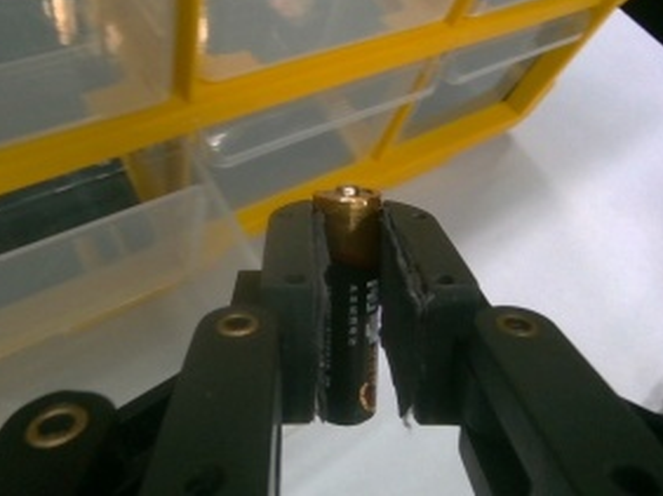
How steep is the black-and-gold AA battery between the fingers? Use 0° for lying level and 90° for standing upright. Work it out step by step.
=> Ends: lower (351, 424); upper (355, 186)
Axis, upper to lower (right, down, forward): (-0.01, 0.96, 0.28)
Up: (0.28, -0.44, -0.85)
Result: 42 degrees
